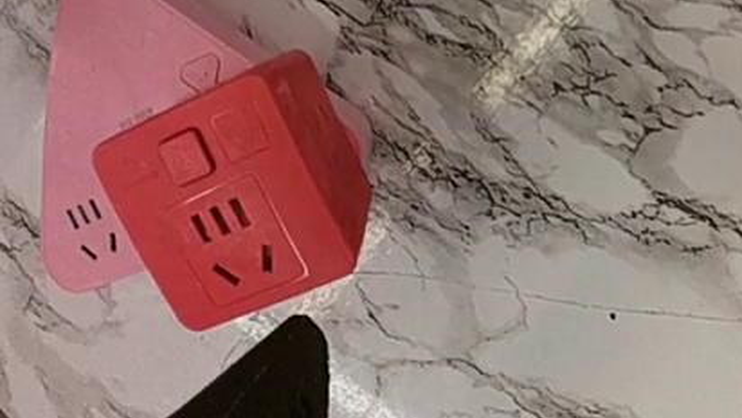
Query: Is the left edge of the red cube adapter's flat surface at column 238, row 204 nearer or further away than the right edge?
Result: further away
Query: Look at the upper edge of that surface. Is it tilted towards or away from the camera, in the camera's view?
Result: towards
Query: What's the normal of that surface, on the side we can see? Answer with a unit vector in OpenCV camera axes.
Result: x=-0.08, y=0.32, z=-0.95
